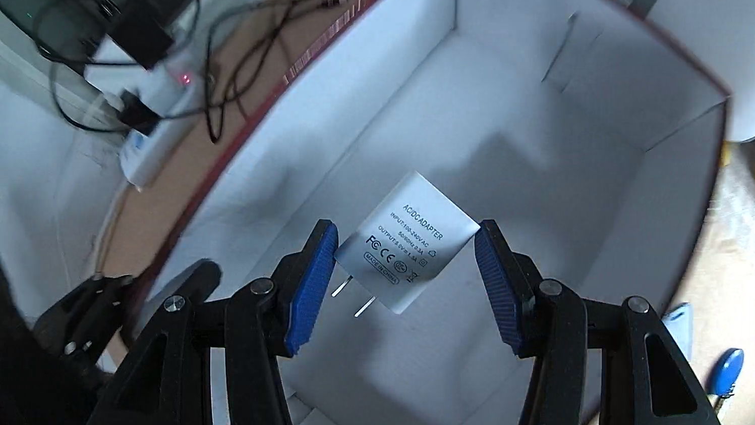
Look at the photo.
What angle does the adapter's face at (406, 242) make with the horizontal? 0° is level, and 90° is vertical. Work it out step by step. Normal (right, down, forward): (-0.21, 0.02, -0.98)
Up: (-0.20, -0.12, -0.97)
Result: 8°.
